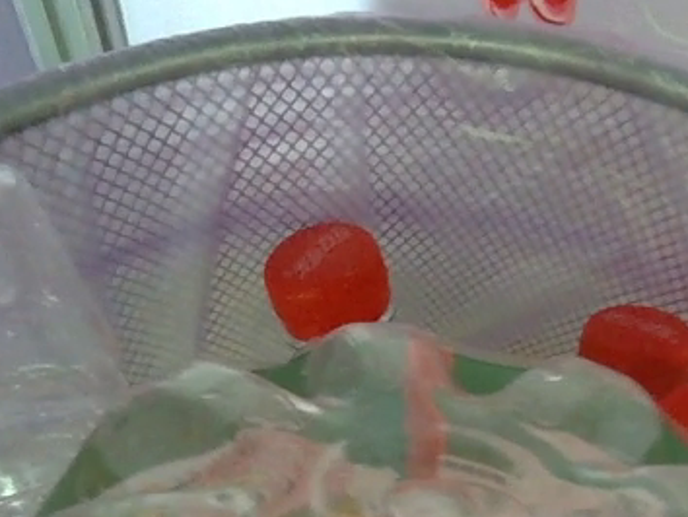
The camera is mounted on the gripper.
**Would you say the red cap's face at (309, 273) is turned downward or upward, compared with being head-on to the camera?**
Downward.

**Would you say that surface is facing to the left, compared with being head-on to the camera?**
No.

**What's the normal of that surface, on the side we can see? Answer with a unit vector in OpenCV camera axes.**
(0.24, 0.51, -0.83)

